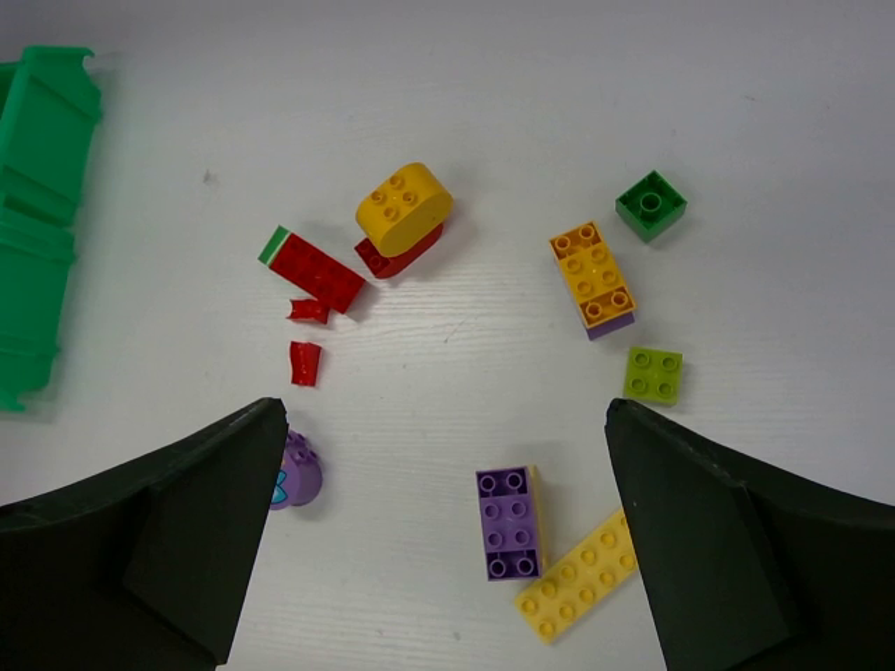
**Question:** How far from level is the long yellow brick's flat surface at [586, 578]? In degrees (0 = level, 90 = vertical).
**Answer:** 4 deg

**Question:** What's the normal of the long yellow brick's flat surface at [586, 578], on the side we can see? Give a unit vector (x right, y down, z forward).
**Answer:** [-0.32, -0.24, -0.92]

